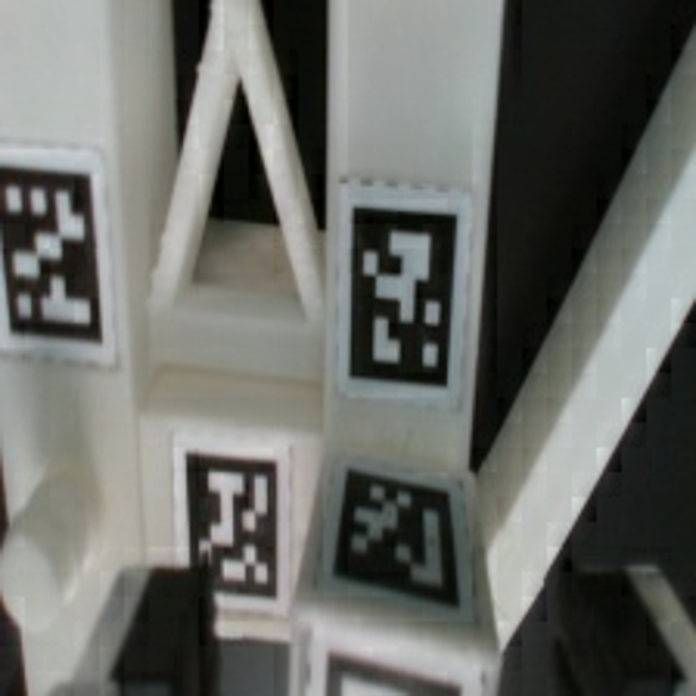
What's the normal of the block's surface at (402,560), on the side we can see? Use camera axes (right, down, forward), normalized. [0.07, -0.92, -0.37]
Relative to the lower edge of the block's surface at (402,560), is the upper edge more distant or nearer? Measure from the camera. more distant
